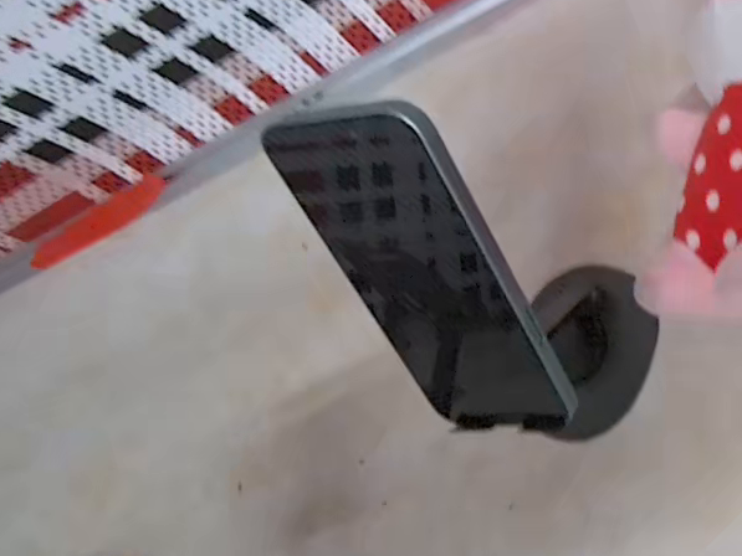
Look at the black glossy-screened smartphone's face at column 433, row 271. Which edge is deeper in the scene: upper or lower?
Lower.
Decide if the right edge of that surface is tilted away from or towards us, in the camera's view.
Towards.
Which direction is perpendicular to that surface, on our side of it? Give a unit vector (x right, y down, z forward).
(-0.55, 0.63, -0.54)
